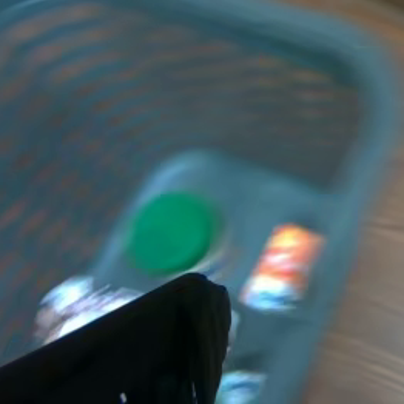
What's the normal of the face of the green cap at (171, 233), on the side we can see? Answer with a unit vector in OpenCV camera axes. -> x=-0.33, y=-0.32, z=-0.89
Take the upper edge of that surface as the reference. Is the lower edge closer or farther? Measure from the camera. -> closer
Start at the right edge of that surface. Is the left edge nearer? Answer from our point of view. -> no
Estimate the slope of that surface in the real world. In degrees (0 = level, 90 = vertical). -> 1°
